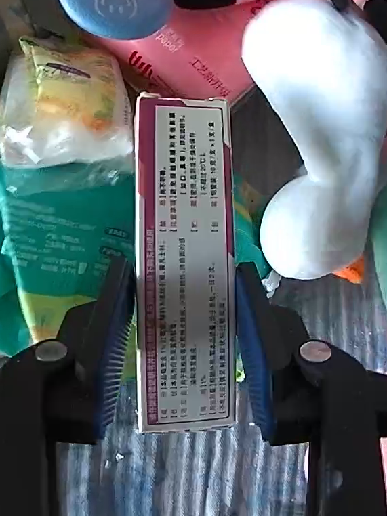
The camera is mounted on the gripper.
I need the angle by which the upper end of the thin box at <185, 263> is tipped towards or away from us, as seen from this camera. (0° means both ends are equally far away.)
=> 0°
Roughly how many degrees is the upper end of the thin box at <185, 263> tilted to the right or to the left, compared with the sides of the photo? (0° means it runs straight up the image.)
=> 1° left
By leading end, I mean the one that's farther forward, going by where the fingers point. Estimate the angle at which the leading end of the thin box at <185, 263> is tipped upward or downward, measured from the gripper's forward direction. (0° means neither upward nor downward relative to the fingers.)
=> 61° up
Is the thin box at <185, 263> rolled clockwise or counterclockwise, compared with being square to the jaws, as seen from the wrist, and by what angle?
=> 2° CCW
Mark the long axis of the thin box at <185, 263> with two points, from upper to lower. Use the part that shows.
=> <181, 94> and <188, 432>
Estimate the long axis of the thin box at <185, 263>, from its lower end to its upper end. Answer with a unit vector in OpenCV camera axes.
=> x=-0.03, y=-1.00, z=0.02
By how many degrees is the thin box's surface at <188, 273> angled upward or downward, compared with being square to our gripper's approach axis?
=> 29° up
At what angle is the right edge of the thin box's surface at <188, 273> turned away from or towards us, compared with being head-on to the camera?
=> 11° away
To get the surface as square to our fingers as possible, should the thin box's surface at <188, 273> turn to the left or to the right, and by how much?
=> Turn it 10° left
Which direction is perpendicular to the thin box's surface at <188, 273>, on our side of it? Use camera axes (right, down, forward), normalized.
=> x=0.20, y=-0.02, z=-0.98
